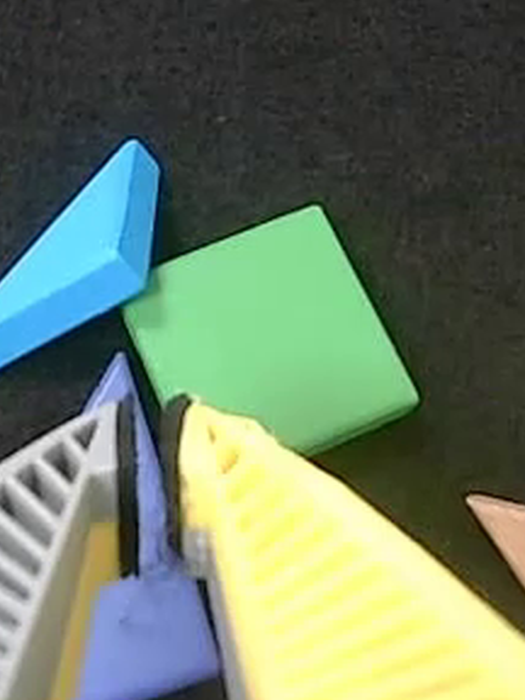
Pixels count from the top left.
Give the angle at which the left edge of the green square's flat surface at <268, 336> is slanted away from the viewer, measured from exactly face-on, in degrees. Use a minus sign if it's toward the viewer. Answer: -4
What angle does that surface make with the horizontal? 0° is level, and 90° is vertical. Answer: 1°
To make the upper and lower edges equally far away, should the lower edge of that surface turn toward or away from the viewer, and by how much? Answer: turn it away from the viewer by 19°
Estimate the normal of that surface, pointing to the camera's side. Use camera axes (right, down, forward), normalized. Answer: (0.06, -0.31, -0.95)
